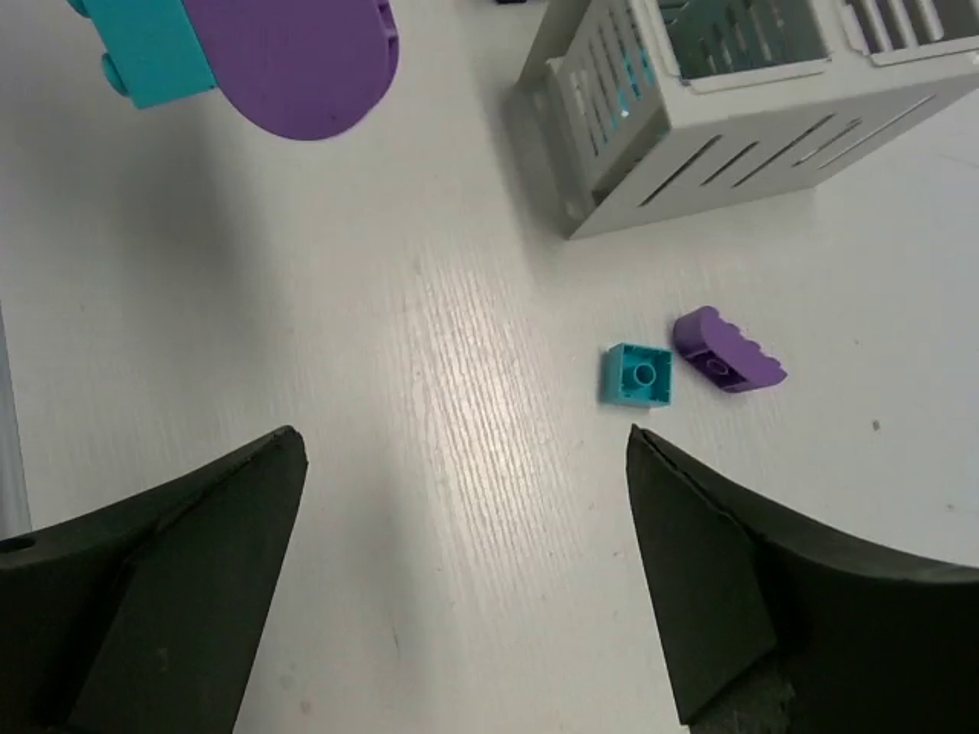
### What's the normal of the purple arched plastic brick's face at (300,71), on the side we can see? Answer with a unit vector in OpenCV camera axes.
[0.07, 0.50, -0.86]

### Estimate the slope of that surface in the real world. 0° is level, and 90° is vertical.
40°

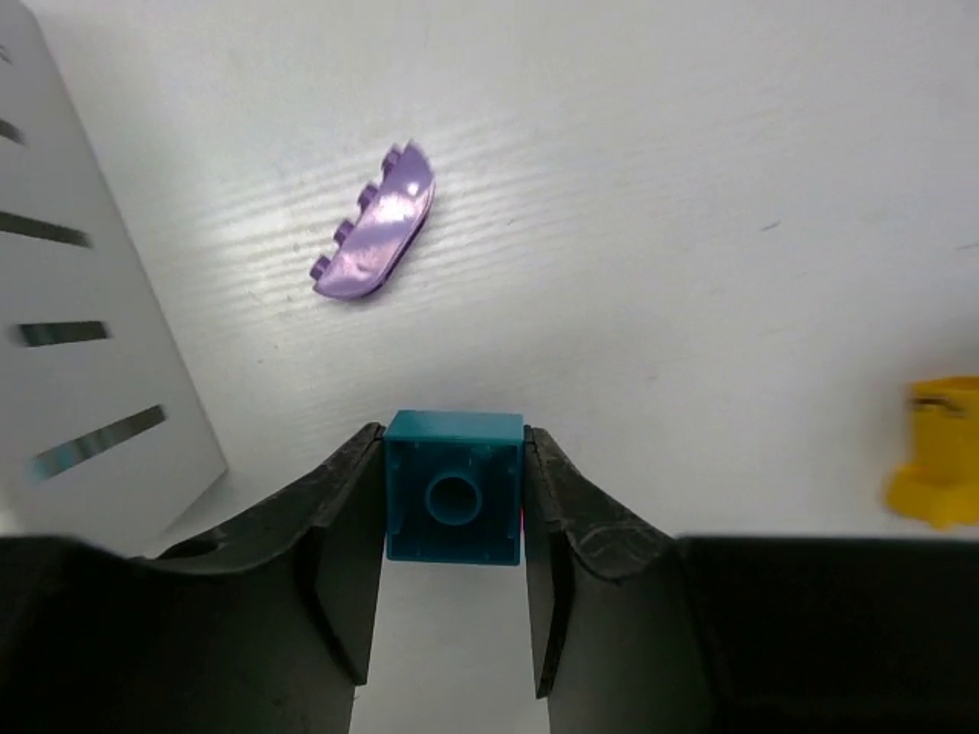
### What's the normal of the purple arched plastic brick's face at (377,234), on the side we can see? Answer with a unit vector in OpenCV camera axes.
[0.15, 0.11, -0.98]

